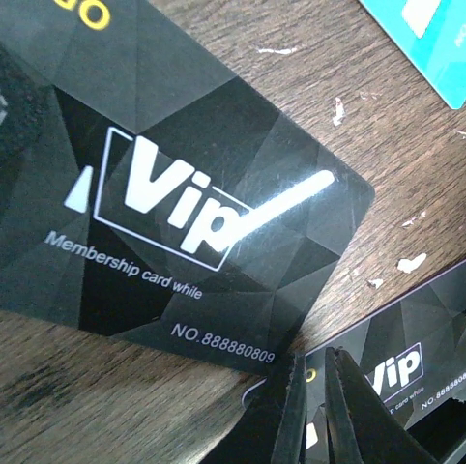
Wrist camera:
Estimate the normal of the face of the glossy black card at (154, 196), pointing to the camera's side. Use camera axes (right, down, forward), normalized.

(0.35, 0.27, -0.90)

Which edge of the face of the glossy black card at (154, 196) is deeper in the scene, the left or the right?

the right edge

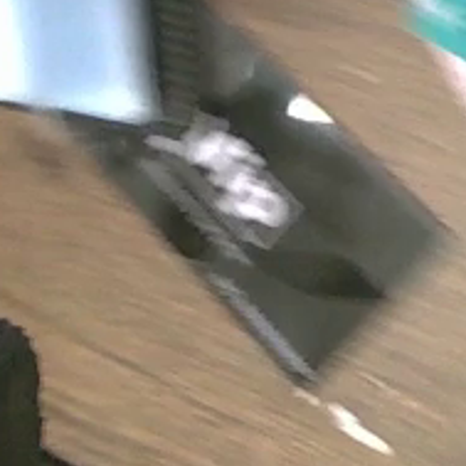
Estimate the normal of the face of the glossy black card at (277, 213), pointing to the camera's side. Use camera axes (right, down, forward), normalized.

(-0.58, 0.40, -0.72)

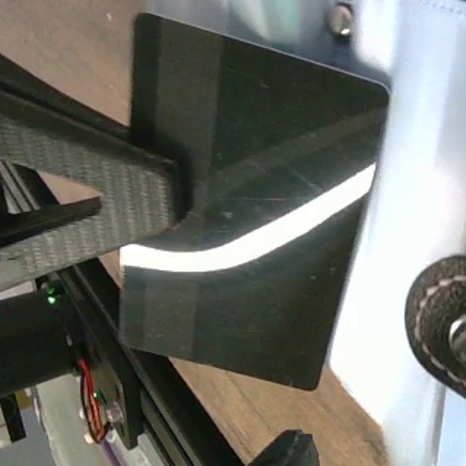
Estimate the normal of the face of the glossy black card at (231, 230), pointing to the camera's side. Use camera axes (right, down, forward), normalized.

(-0.43, 0.35, -0.83)

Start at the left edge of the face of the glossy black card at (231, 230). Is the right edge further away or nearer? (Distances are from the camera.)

nearer

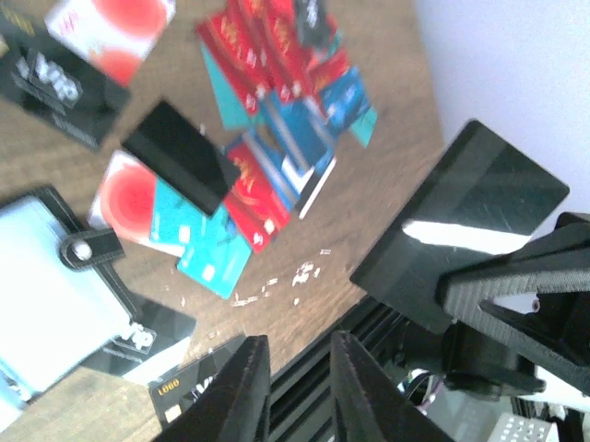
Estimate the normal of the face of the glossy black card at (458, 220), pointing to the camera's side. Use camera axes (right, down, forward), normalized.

(-0.06, 0.31, -0.95)

